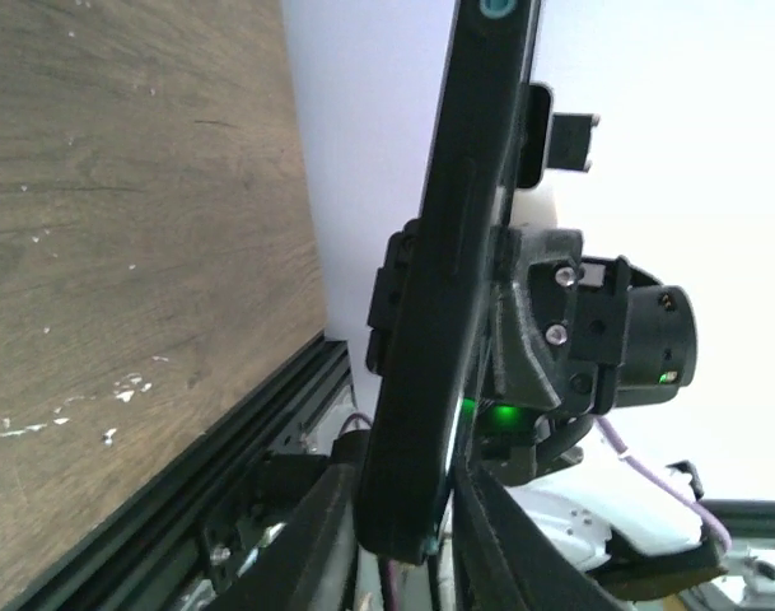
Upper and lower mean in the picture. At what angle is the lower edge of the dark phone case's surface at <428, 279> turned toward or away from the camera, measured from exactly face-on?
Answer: 7° toward the camera.
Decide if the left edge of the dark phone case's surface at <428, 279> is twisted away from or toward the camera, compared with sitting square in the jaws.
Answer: Away from the camera.
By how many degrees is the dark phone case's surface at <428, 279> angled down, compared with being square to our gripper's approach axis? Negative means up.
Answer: -29
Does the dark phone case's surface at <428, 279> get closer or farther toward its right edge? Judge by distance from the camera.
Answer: Closer.
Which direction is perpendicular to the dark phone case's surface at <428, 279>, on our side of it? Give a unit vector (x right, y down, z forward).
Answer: x=-0.27, y=-0.07, z=-0.96
